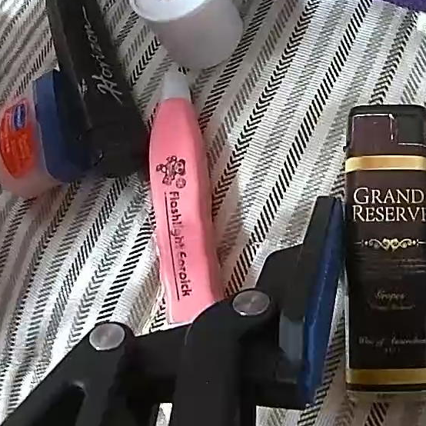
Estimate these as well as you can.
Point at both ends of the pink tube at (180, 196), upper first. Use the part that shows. (172, 68) and (198, 323)
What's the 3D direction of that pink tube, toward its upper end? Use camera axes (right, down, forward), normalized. x=-0.12, y=-0.95, z=0.29
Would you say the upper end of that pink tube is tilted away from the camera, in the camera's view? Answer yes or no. yes
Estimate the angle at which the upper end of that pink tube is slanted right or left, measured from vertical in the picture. left by 6°
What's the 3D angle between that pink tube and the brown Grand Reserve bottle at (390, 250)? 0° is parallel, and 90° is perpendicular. 15°
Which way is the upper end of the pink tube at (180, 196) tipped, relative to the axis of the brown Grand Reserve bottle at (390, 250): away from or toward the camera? away
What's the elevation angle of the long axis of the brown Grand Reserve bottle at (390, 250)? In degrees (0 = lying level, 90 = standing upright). 2°
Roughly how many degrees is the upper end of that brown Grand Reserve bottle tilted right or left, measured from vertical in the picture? left by 1°
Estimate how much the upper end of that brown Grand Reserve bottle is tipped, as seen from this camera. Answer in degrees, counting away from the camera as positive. 6
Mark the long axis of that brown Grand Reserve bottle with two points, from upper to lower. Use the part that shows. (389, 105) and (392, 394)
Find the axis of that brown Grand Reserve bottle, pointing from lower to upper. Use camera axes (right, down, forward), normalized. x=0.10, y=-0.98, z=0.15
